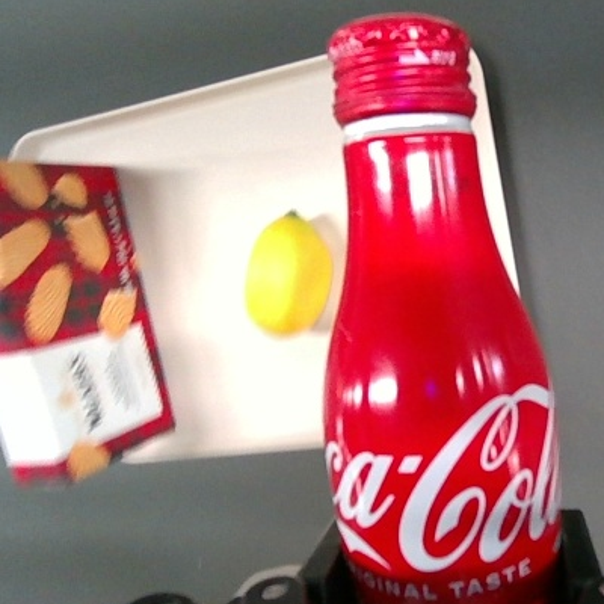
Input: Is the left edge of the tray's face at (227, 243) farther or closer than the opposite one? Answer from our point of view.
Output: farther
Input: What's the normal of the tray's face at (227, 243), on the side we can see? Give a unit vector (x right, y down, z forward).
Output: [-0.49, 0.17, -0.86]
